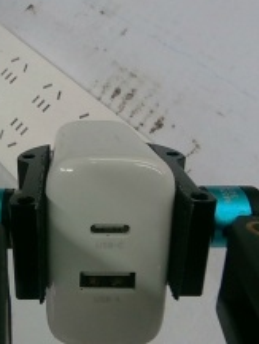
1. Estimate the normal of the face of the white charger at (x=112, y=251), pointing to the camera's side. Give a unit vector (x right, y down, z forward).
(0.17, 0.29, -0.94)
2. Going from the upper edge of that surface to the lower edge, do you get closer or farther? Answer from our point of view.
farther
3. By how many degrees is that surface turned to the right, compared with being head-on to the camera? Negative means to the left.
7
